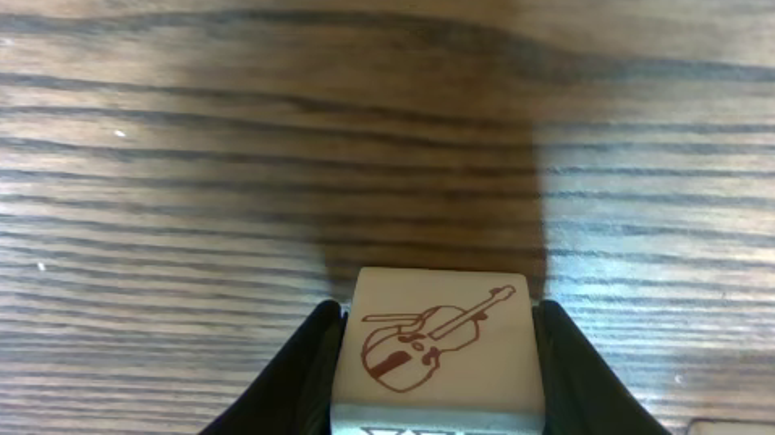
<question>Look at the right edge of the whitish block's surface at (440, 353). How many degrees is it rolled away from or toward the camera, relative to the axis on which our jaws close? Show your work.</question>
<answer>Normal (right, down, forward): (-0.04, -0.78, -0.63)
Line between the fingertips: (1.00, 0.02, -0.08)
Result: 0°</answer>
